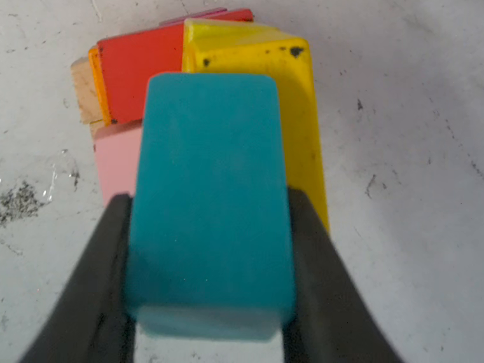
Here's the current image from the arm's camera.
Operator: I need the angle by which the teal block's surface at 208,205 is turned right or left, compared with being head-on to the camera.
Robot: 0°
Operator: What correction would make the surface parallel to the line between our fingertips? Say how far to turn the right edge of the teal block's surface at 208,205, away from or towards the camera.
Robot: turn it 1° away from the camera
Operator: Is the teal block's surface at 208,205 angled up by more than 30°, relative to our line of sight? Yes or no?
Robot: no
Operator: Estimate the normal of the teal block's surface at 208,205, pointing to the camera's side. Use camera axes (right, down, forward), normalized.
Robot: [0.06, -0.30, -0.95]
